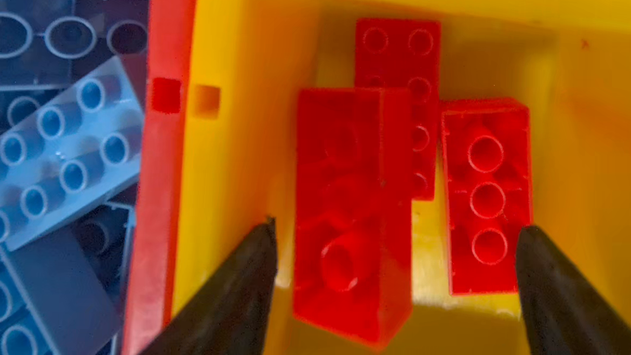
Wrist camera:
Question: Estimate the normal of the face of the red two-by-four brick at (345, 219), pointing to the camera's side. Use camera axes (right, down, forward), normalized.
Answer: [-0.37, 0.25, -0.89]

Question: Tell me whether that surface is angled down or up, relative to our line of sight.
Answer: down

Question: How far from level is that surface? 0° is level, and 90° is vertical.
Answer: 11°

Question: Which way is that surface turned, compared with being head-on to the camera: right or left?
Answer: left

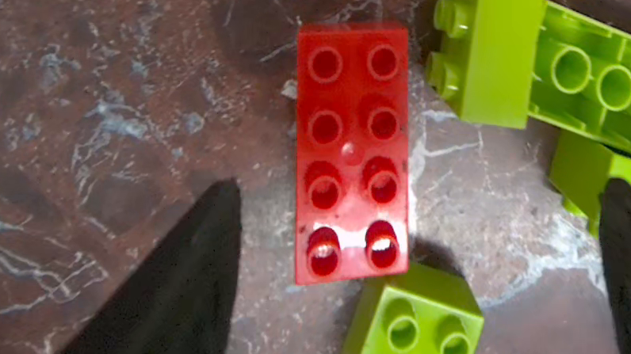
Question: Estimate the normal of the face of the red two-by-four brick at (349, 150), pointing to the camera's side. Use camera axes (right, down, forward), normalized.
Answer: [0.04, 0.34, -0.94]

